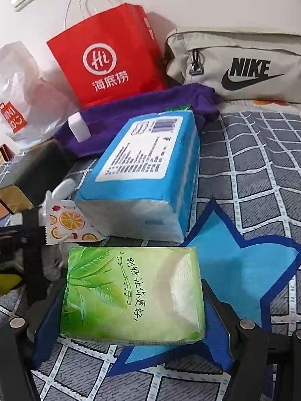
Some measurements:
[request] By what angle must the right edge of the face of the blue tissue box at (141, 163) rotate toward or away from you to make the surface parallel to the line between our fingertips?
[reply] turn it away from me by 19°
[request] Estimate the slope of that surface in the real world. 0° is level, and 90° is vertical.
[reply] 6°
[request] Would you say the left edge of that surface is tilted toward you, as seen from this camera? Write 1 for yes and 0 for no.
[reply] 0
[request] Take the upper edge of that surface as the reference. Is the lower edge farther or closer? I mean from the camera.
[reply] closer
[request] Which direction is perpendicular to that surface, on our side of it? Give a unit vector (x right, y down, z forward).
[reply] [-0.26, -0.67, -0.69]
